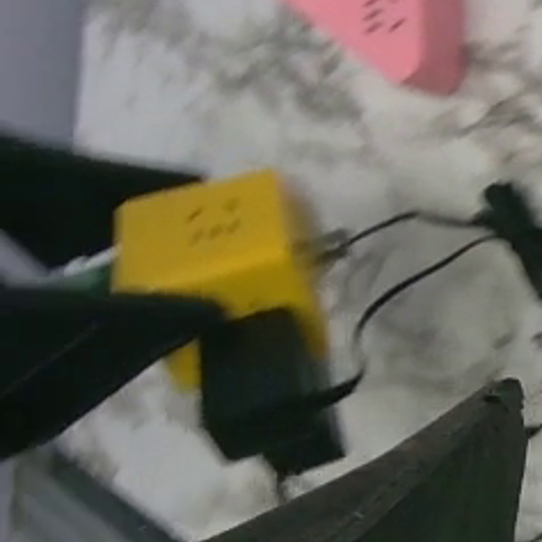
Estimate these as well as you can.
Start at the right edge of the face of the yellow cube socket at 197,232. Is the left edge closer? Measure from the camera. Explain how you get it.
Normal (right, down, forward): (-0.33, -0.71, -0.63)
Result: No
